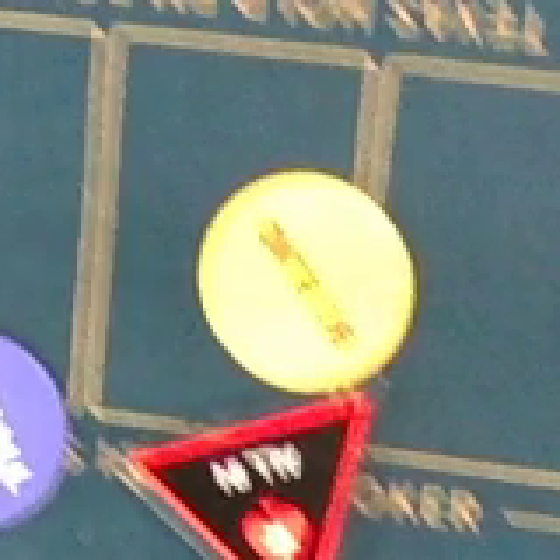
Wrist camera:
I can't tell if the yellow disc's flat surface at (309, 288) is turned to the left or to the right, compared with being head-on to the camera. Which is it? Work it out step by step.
Normal (right, down, forward): (-0.18, 0.00, -0.98)
Result: To the left.
